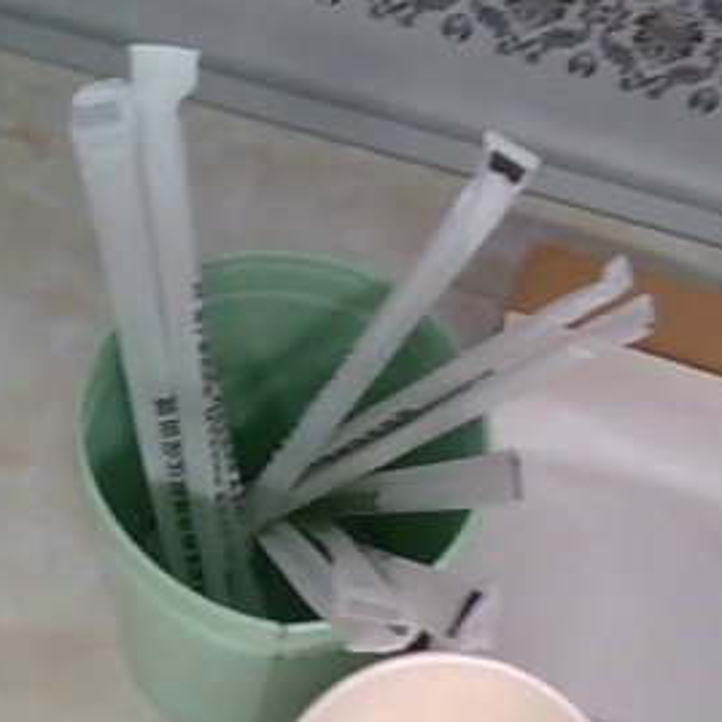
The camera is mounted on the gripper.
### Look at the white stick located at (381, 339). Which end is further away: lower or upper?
Lower.

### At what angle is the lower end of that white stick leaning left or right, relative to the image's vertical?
Left by 37 degrees.

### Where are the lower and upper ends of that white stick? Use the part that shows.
(245, 522) and (524, 148)

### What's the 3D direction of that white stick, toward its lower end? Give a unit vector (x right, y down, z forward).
x=-0.52, y=0.69, z=0.50

